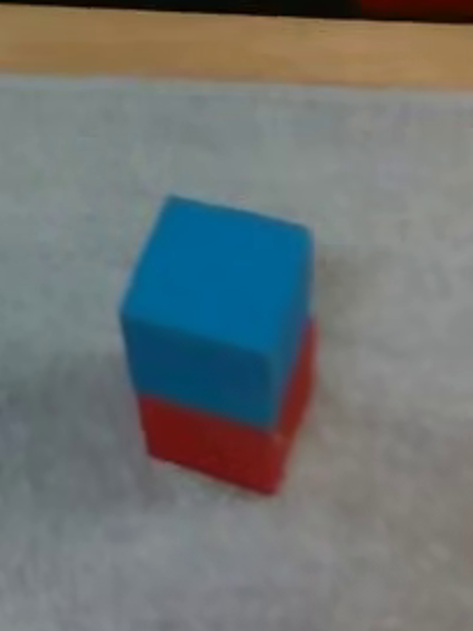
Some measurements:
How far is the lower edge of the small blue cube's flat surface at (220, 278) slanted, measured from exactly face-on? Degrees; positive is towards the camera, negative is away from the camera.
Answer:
34
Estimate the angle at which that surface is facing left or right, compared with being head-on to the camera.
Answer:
2° left.
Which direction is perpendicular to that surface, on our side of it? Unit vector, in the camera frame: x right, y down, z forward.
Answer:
(-0.01, -0.54, -0.84)
